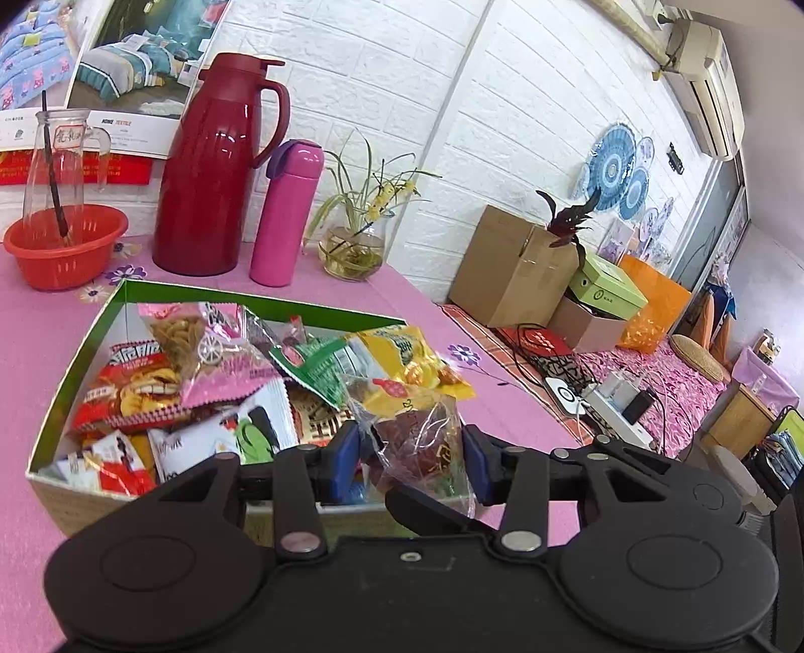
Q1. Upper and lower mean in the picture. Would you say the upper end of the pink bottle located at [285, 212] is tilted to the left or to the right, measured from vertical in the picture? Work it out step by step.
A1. Ends: upper [304, 140]; lower [270, 286]
Result: To the right.

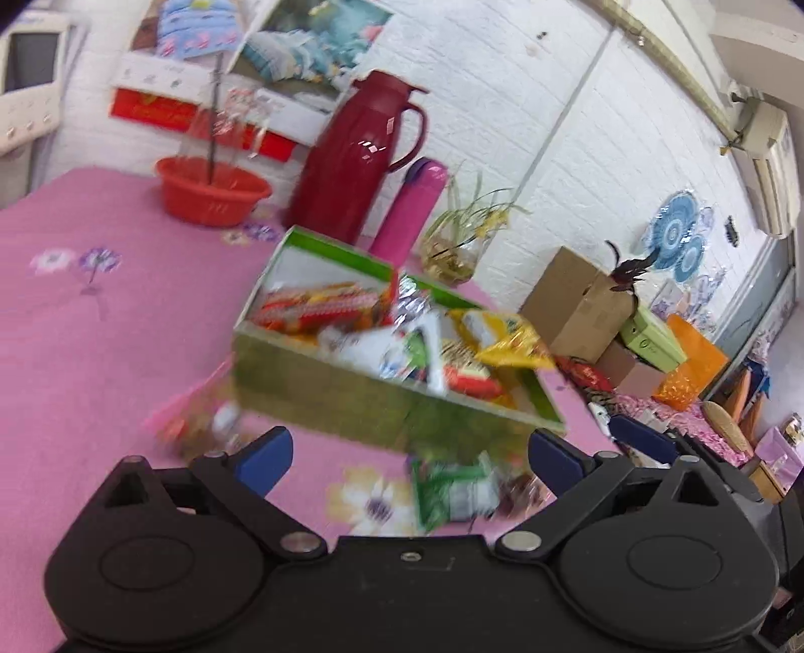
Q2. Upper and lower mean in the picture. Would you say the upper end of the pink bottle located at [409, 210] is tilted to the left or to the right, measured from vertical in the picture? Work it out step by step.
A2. Ends: upper [435, 160]; lower [384, 261]
Result: To the right.

